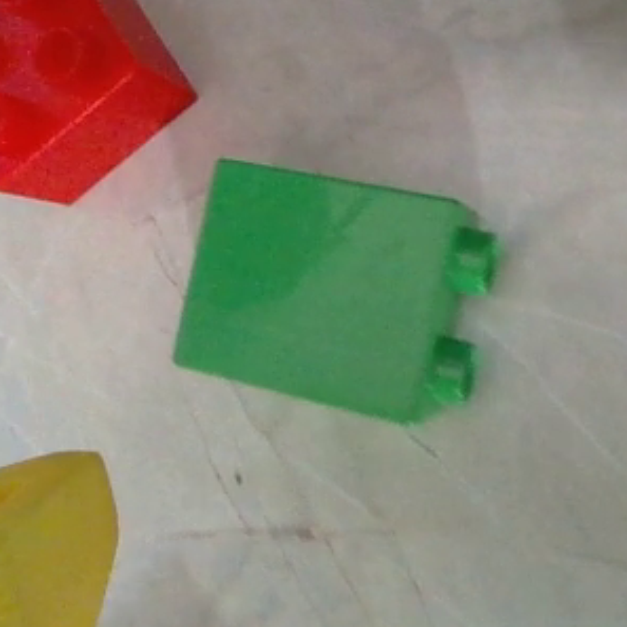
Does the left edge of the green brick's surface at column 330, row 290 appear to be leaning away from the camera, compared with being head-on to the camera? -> yes
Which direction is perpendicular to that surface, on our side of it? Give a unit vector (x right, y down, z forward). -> (-0.36, 0.02, -0.93)
